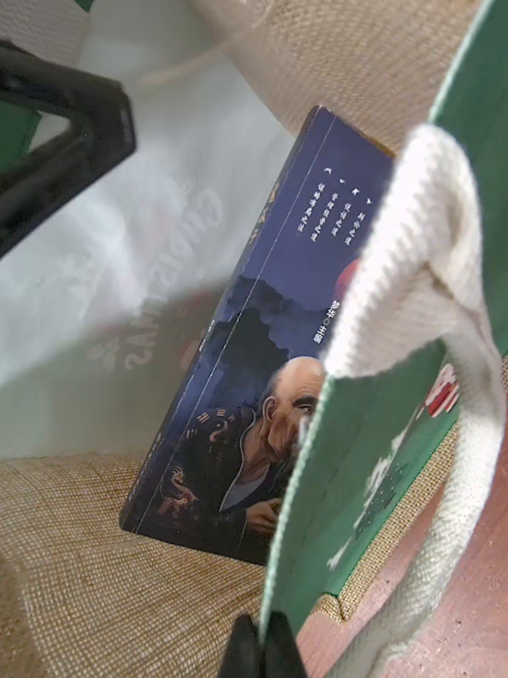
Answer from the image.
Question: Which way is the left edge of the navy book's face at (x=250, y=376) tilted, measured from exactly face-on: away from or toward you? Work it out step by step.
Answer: Normal (right, down, forward): x=0.28, y=0.26, z=-0.92
Result: toward

